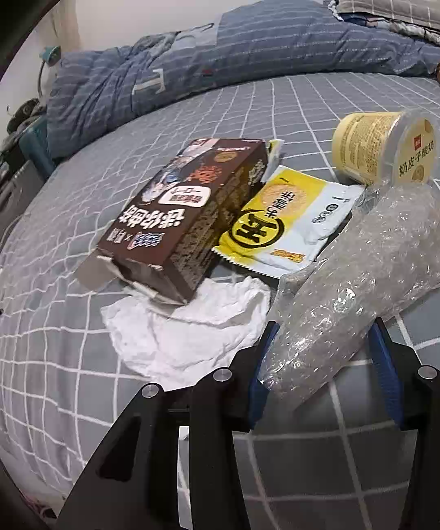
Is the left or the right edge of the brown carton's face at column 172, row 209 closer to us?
the right edge

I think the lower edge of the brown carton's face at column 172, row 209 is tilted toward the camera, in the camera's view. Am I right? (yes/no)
yes

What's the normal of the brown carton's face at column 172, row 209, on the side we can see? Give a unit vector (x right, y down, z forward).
[-0.34, -0.58, -0.74]

